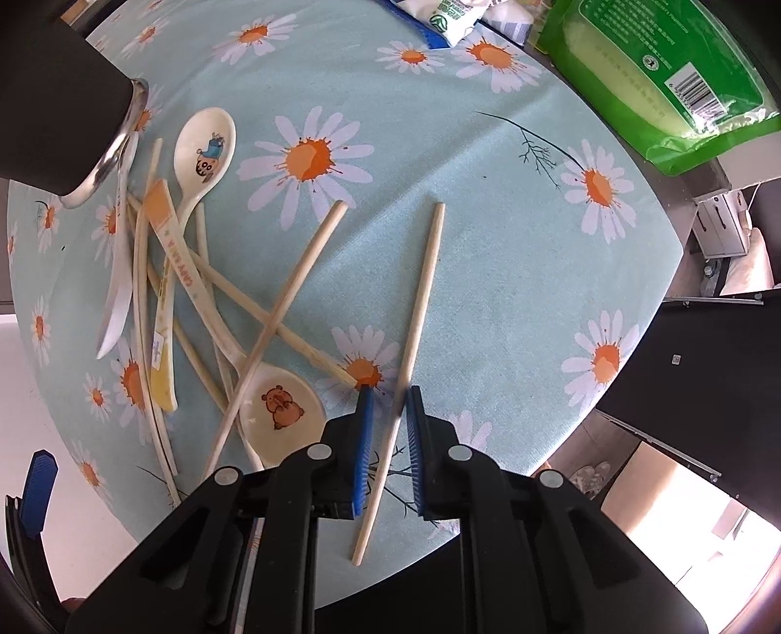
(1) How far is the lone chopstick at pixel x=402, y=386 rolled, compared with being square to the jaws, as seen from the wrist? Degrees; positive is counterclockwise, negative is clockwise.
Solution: -12
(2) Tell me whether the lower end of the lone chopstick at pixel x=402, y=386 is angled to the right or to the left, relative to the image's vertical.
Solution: to the left
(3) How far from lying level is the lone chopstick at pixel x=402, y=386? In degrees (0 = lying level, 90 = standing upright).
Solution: 0°
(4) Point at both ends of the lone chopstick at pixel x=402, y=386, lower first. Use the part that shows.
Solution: x=356, y=566 and x=440, y=202
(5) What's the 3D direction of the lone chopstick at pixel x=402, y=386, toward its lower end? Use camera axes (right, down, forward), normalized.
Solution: x=-0.21, y=0.98, z=0.01
